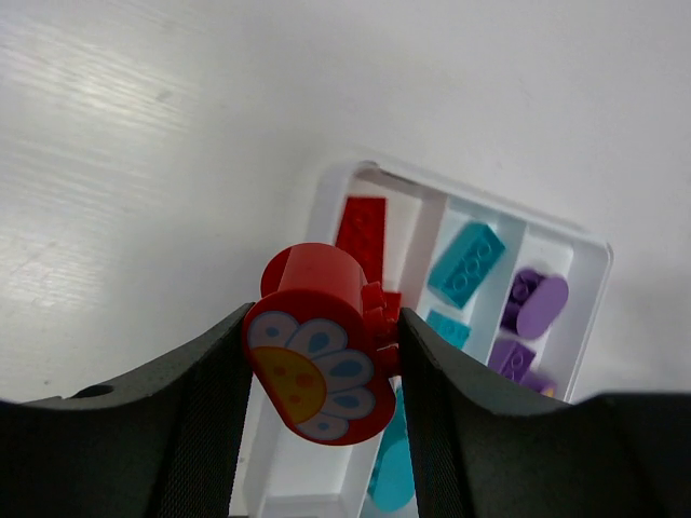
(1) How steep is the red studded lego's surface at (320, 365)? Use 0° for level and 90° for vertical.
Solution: 29 degrees
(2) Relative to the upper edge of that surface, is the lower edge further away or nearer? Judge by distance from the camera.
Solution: further away
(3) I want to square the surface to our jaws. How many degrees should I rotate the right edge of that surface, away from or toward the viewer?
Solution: turn it 1 degree away from the viewer
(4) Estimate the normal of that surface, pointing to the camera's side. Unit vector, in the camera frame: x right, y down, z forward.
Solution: x=-0.03, y=0.45, z=-0.89
